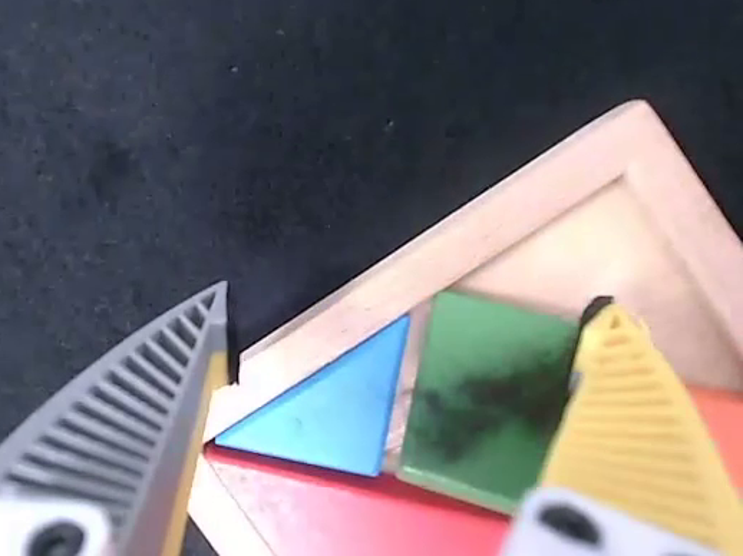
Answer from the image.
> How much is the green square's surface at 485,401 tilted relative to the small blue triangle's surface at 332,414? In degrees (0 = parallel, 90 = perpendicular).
3°
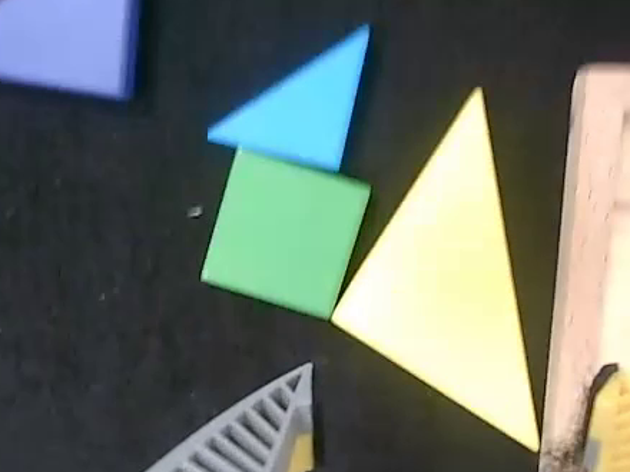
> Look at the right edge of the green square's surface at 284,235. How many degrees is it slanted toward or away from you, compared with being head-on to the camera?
Toward me by 5°
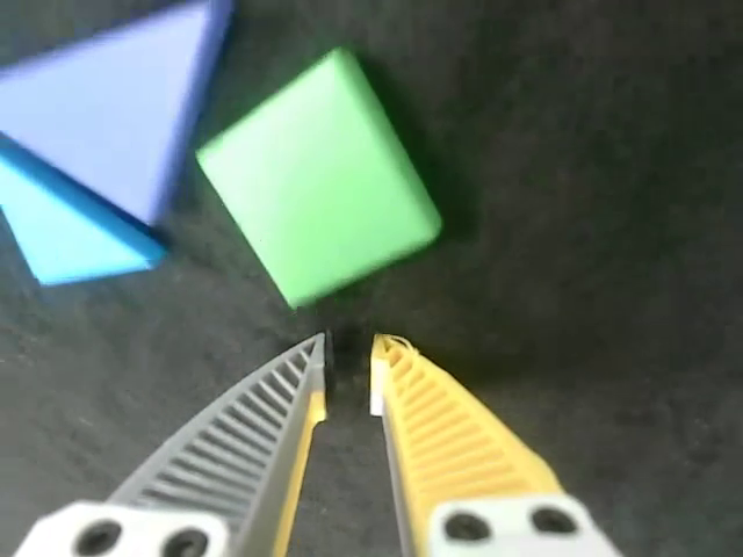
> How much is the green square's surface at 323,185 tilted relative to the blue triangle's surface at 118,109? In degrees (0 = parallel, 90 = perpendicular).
1°
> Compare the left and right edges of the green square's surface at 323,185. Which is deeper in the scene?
The left edge
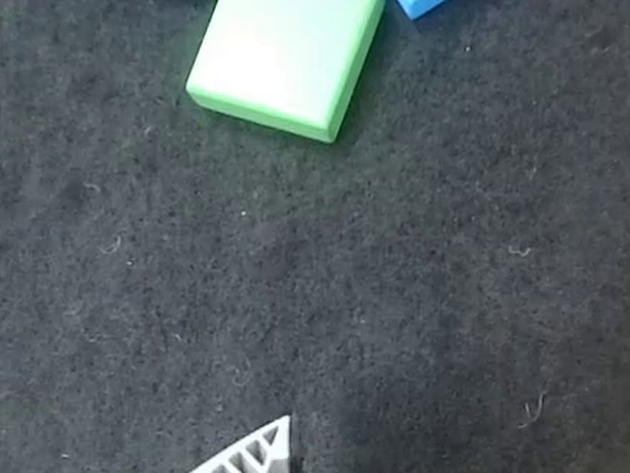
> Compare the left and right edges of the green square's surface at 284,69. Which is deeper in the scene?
The left edge
